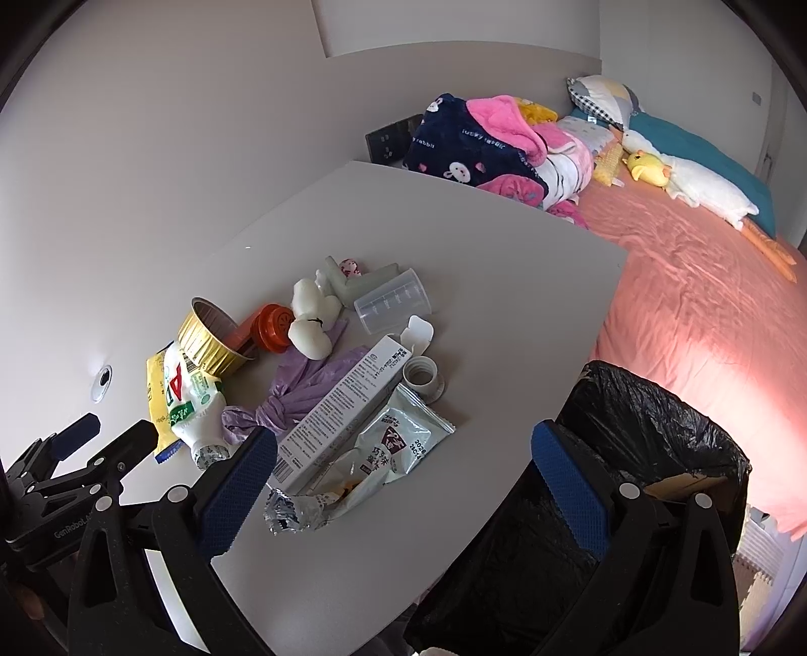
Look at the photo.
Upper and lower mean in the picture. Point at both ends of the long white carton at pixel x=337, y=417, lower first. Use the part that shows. x=274, y=490 and x=401, y=344
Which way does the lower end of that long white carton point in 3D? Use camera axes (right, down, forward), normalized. x=-0.62, y=0.69, z=-0.38
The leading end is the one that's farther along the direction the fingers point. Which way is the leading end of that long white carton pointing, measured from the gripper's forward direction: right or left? Right.
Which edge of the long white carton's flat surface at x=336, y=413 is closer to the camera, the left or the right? Right.
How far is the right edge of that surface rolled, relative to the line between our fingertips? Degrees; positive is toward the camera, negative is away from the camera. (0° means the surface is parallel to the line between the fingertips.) 5
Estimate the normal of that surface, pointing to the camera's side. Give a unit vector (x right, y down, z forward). x=-0.09, y=-0.55, z=-0.83
